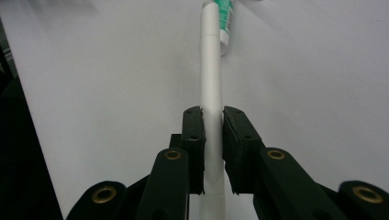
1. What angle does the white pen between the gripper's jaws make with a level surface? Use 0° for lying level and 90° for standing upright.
11°
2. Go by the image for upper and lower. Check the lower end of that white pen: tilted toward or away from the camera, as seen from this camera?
toward
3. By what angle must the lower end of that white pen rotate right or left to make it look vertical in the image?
turn it 2° left
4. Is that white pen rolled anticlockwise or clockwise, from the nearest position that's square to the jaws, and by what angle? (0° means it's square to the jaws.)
1° anticlockwise
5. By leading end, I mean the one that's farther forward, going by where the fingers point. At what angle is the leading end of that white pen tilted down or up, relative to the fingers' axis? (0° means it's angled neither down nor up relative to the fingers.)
60° up
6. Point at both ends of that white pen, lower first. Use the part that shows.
(216, 219) and (208, 0)
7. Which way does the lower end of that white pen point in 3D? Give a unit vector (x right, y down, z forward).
(0.01, 0.98, -0.22)
